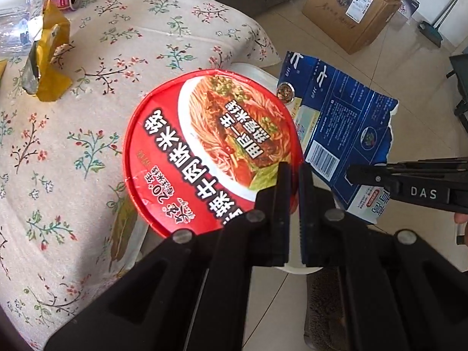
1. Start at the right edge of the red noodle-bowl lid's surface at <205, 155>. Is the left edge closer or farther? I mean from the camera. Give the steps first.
Normal (right, down, forward): [-0.22, -0.07, -0.97]
Result: farther
